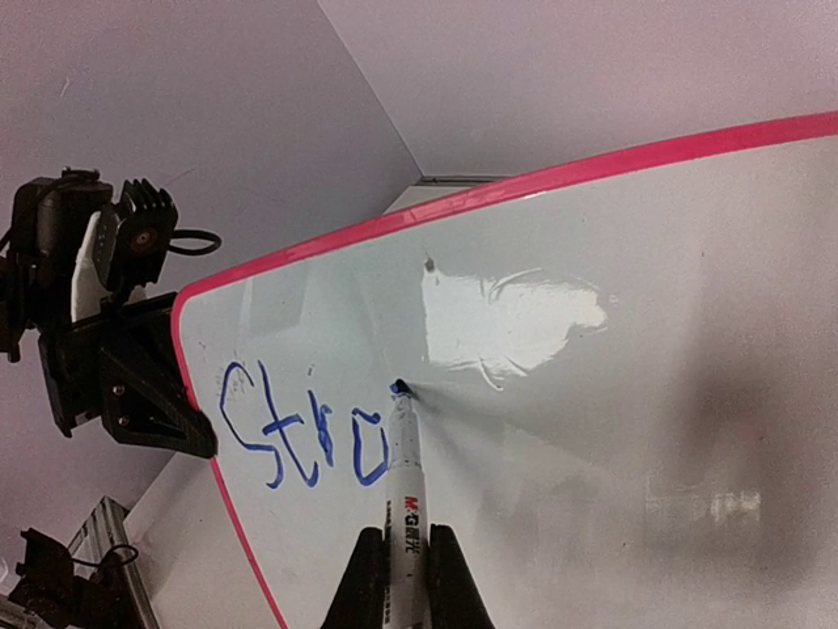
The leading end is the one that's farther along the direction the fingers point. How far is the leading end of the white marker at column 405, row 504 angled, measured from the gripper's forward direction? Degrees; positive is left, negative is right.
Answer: 1
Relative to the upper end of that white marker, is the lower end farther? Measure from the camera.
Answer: No
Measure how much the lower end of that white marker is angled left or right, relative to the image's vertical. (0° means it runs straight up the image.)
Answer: Right by 1°
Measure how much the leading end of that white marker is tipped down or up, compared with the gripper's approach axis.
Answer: Down by 4°
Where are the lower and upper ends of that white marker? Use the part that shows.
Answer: column 408, row 628 and column 402, row 380
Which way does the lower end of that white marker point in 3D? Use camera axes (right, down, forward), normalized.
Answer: x=0.04, y=0.38, z=-0.92
